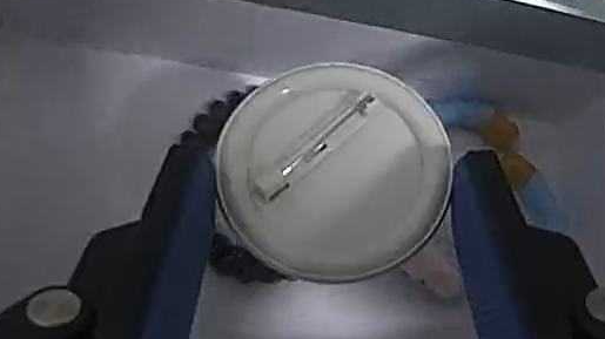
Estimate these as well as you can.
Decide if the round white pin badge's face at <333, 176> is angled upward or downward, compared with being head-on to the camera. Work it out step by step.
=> Normal (right, down, forward): (-0.05, -0.23, -0.97)
Result: up
